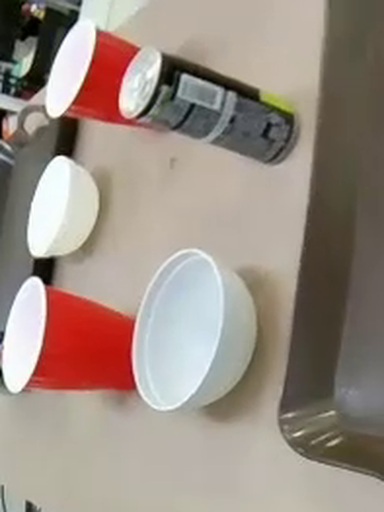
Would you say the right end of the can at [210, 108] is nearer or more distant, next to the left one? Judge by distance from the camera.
more distant
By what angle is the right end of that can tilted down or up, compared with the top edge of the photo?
down by 21°
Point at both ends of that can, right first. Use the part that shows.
[295, 142] and [124, 77]
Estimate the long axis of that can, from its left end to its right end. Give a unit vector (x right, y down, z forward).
(0.84, 0.24, 0.48)
